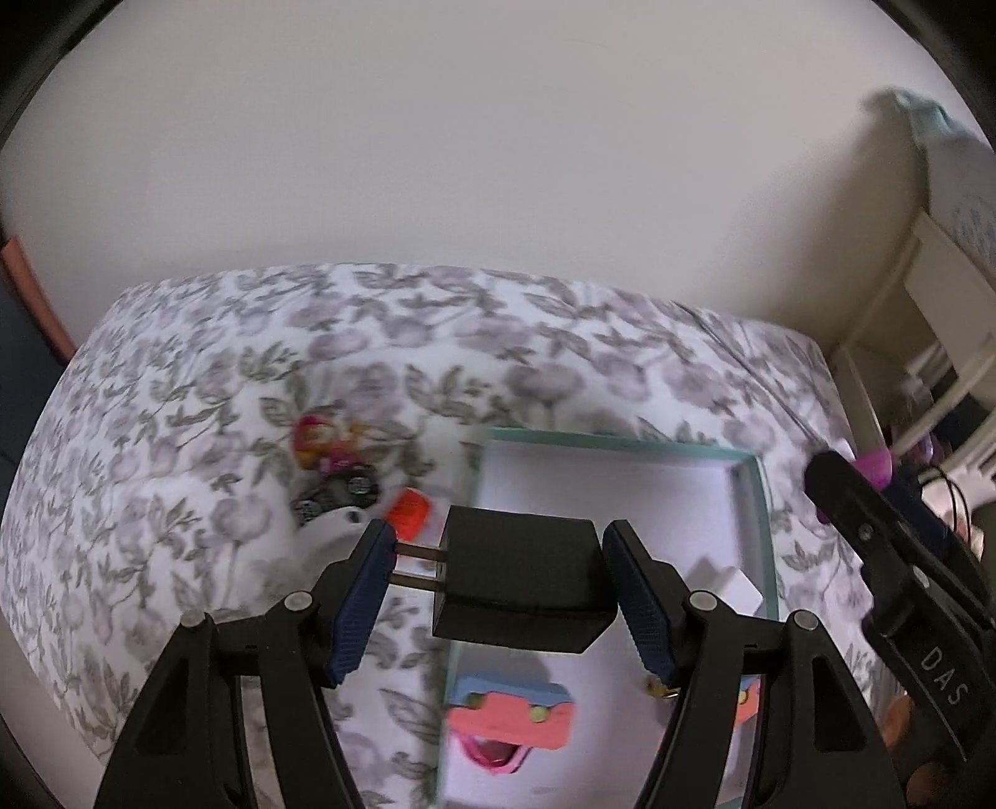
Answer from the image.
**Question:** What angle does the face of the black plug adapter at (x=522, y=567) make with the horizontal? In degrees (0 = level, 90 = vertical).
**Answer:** 12 degrees

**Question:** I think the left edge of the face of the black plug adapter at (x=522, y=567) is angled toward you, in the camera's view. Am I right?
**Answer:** yes

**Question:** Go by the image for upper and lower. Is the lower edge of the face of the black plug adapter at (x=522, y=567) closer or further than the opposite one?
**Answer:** closer

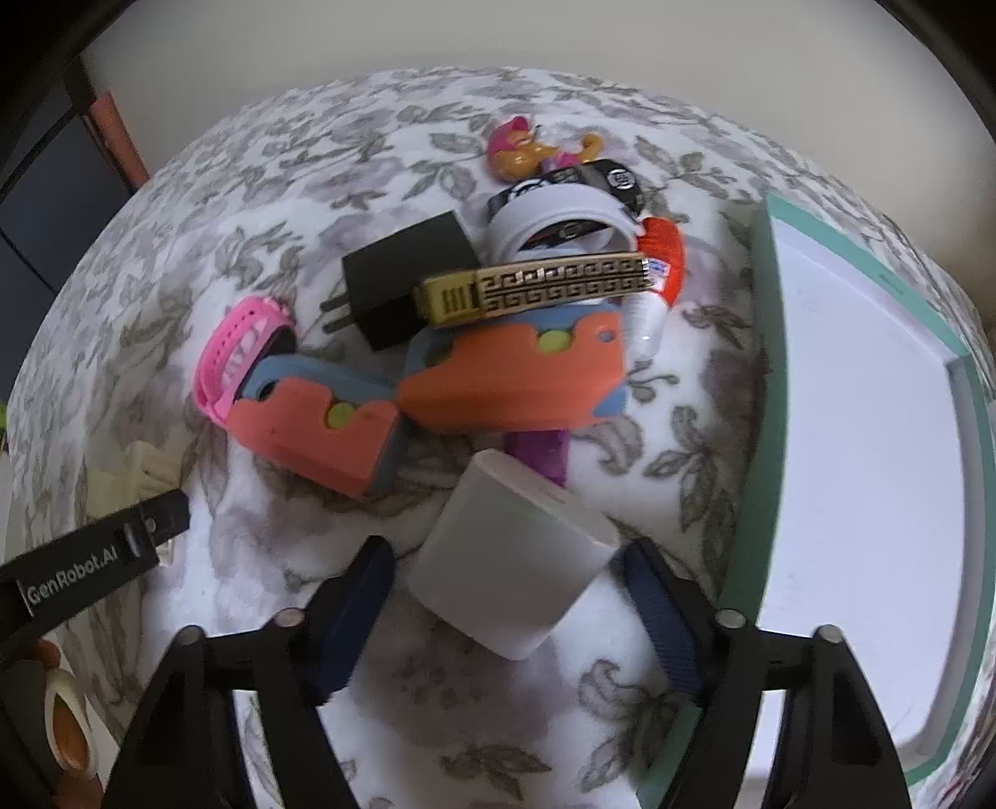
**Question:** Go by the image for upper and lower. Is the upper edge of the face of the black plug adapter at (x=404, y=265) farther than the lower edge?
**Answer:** yes

